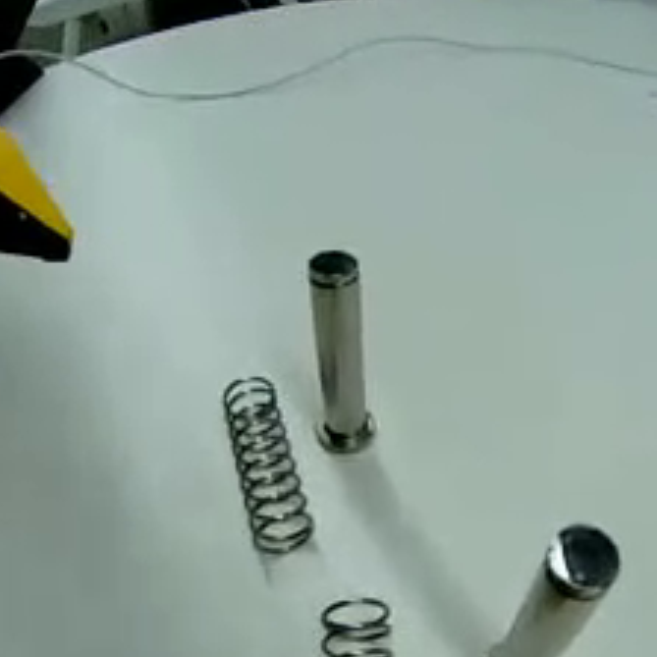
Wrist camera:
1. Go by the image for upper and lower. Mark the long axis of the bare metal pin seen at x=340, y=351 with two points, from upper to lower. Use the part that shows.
x=331, y=251 and x=350, y=452
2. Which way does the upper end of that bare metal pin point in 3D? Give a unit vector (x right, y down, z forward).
(-0.09, -0.76, -0.65)
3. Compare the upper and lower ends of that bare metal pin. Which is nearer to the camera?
upper
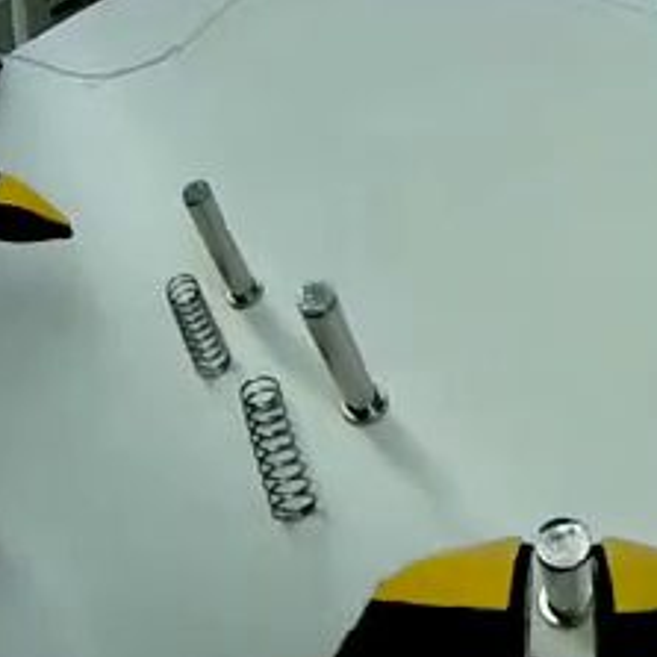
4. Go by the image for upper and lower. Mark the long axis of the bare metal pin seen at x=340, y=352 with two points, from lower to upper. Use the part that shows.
x=372, y=421 and x=311, y=282
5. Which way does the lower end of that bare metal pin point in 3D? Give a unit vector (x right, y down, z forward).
(0.27, 0.62, 0.74)
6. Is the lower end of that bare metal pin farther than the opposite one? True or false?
true
